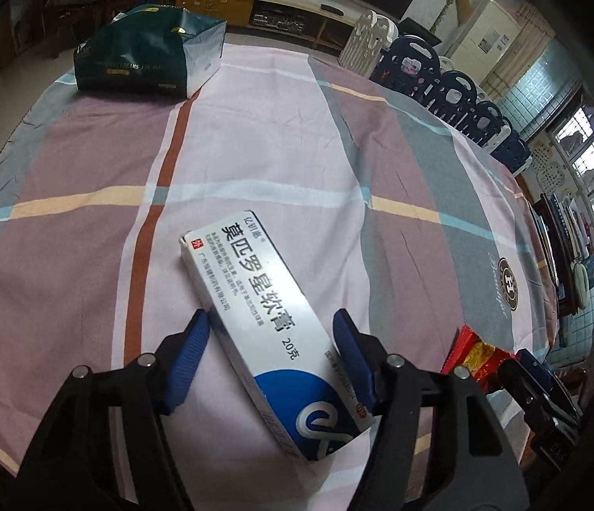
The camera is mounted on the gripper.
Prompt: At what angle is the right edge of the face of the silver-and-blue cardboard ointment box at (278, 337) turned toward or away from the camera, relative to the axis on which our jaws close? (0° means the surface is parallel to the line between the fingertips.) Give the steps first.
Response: Normal (right, down, forward): x=0.21, y=-0.41, z=-0.89
Line between the fingertips: x=0.99, y=0.01, z=0.12
Result: 5 deg away from the camera

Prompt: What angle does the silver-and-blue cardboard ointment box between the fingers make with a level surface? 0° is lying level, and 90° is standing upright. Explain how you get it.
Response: Ends: upper (214, 218); lower (337, 450)
Axis, lower to upper (right, down, forward): x=-0.49, y=-0.83, z=0.26
Up: x=0.33, y=-0.36, z=-0.87
Result: 5 deg

